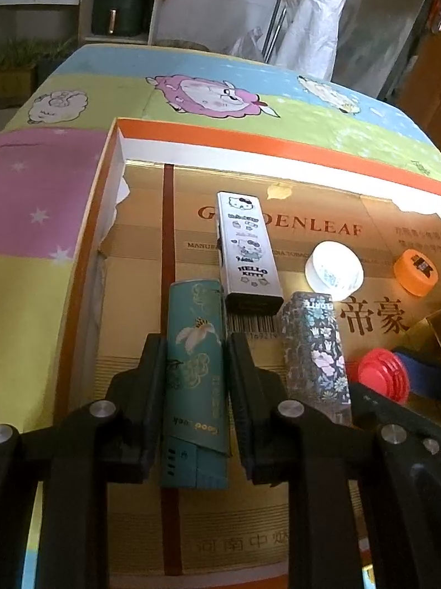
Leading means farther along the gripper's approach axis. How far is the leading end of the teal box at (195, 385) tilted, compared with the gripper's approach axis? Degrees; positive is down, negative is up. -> -39
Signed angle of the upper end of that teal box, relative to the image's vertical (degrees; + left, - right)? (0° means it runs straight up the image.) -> 0
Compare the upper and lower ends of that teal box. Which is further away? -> The upper end
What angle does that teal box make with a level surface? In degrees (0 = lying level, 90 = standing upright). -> 6 degrees
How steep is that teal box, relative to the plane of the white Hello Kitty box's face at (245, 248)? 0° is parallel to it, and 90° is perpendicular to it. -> 11 degrees
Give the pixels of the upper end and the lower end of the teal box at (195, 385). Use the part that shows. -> (195, 280) and (194, 488)
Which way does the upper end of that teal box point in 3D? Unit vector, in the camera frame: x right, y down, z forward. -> [-0.03, -0.88, 0.48]
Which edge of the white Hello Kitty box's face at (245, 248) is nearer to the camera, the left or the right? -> The left edge
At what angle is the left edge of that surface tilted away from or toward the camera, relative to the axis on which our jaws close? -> Toward the camera by 9 degrees
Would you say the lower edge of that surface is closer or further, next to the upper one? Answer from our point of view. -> Closer
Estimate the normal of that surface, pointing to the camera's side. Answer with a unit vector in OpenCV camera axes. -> [0.22, -0.64, -0.74]
